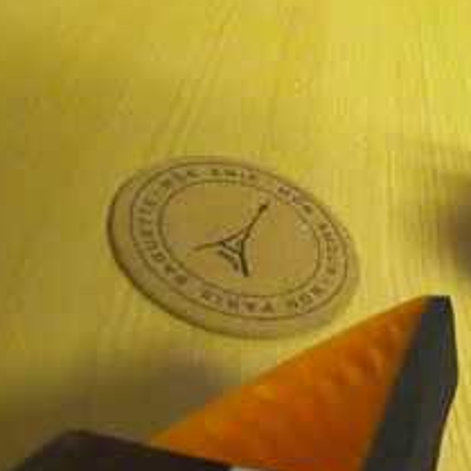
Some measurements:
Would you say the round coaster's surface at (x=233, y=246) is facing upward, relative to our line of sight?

yes

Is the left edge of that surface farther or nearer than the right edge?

nearer

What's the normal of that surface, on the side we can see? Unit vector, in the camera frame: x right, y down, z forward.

[0.22, -0.60, -0.77]

